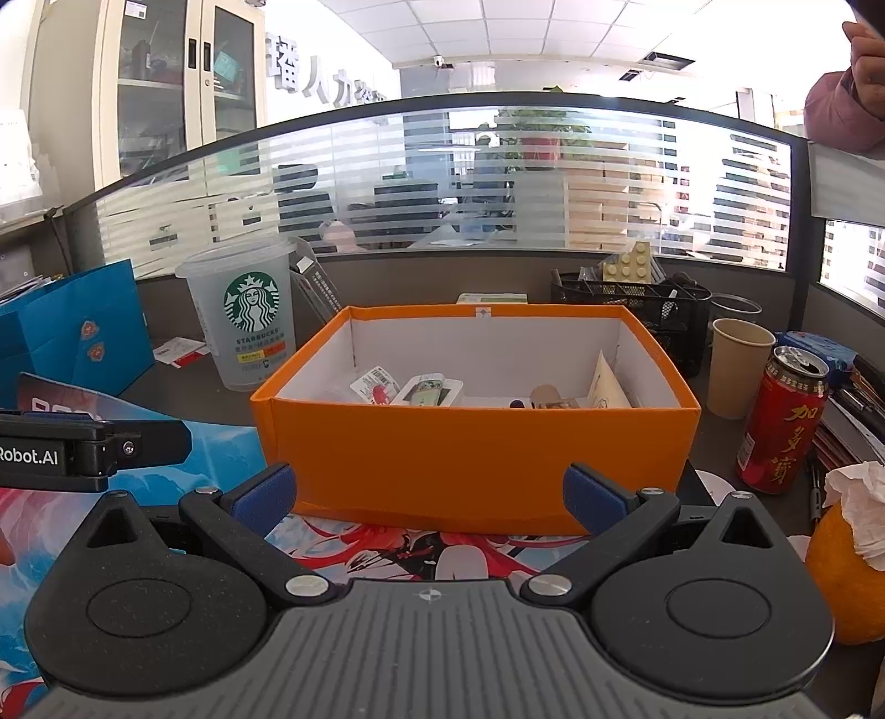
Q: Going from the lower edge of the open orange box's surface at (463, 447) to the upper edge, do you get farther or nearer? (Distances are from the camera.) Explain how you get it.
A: Normal (right, down, forward): x=-0.15, y=0.37, z=-0.92
Result: nearer
